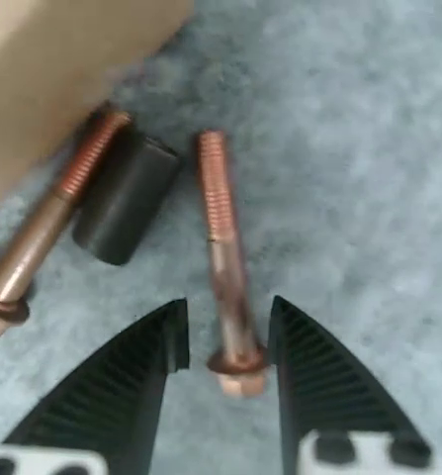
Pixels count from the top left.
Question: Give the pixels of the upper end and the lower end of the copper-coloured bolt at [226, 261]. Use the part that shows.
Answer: [208, 131] and [245, 396]

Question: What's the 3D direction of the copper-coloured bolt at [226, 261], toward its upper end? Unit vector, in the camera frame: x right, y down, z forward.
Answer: [-0.14, -0.98, -0.13]

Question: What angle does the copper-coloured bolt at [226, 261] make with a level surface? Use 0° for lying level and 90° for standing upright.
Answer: 3°.

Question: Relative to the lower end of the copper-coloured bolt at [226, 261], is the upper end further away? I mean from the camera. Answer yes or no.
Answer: No.

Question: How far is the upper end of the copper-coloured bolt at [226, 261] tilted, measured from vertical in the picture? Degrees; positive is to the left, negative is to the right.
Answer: 8

